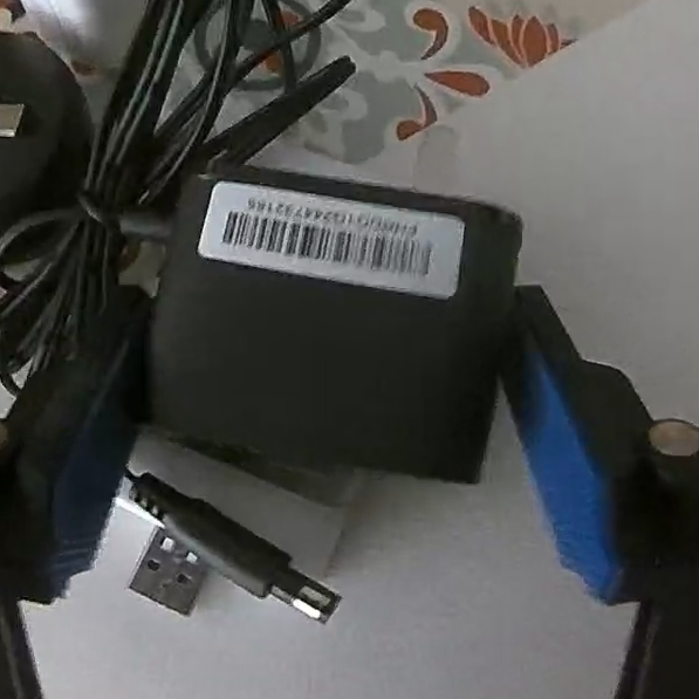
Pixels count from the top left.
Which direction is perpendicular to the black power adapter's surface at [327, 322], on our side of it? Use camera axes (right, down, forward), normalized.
[0.02, -0.05, -1.00]
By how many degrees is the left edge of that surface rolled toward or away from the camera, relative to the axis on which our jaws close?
Away by 2 degrees
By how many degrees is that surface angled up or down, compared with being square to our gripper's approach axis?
Up by 37 degrees
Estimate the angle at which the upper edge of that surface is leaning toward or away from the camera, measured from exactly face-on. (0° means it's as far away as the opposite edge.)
Away by 5 degrees
